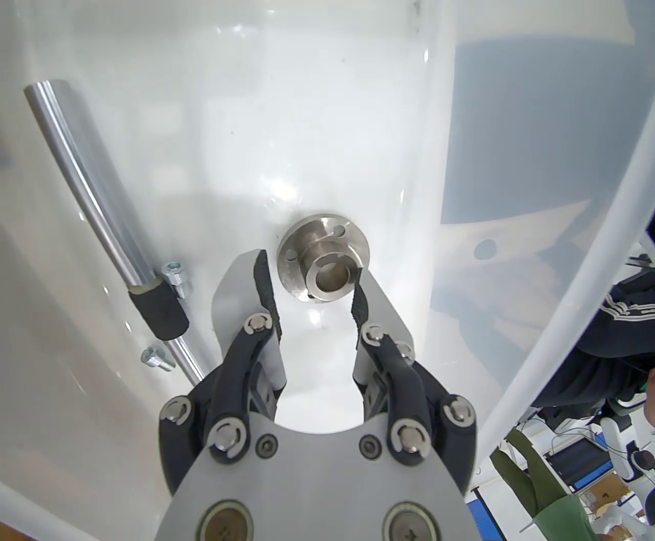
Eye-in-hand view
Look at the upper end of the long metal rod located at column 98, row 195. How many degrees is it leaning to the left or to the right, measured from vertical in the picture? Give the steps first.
Ends: upper column 56, row 79; lower column 139, row 287
Result: 22° left

